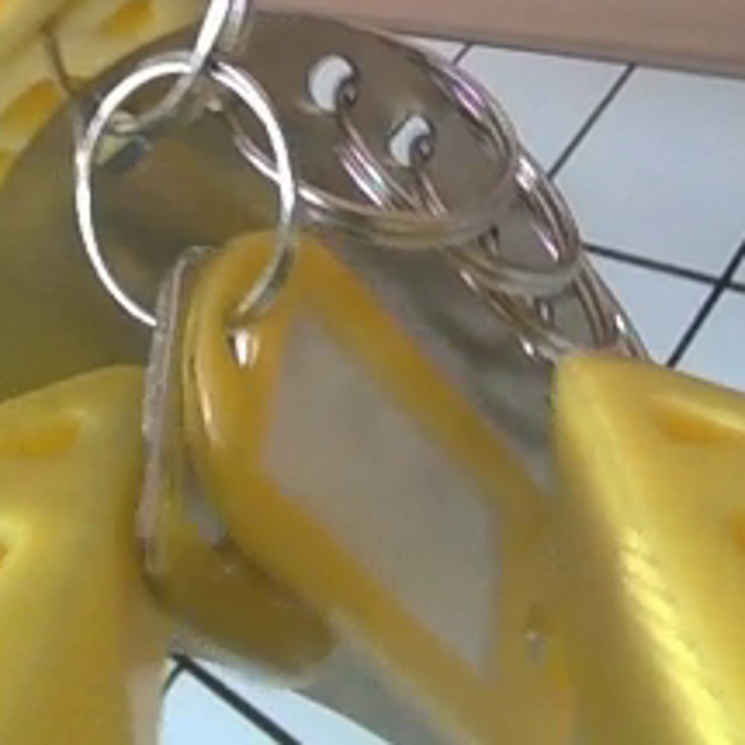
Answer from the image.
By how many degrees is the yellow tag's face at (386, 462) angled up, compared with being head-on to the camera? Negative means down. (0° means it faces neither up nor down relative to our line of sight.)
3
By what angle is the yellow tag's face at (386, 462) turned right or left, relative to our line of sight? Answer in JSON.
{"direction": "right", "degrees": 40}
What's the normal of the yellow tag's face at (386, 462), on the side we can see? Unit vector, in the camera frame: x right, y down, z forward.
x=0.64, y=-0.08, z=-0.76
